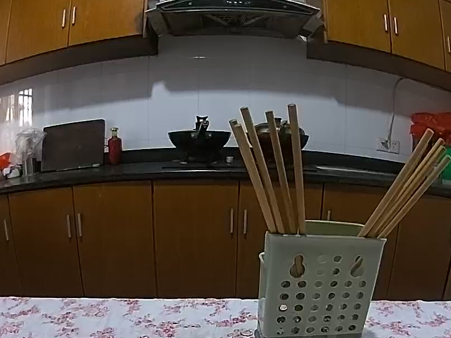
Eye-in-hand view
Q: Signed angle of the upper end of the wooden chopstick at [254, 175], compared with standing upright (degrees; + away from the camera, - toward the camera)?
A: -22
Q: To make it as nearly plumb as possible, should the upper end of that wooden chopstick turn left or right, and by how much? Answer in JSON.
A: {"turn": "right", "degrees": 20}
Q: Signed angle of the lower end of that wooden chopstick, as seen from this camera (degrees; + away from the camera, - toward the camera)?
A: 25
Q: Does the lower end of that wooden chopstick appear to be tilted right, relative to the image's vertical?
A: Yep.
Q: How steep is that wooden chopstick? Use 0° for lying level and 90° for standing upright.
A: 62 degrees.
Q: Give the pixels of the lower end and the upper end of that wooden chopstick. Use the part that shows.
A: [273, 233] and [233, 119]
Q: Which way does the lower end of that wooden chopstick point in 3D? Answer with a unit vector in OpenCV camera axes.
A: [0.33, 0.87, 0.36]
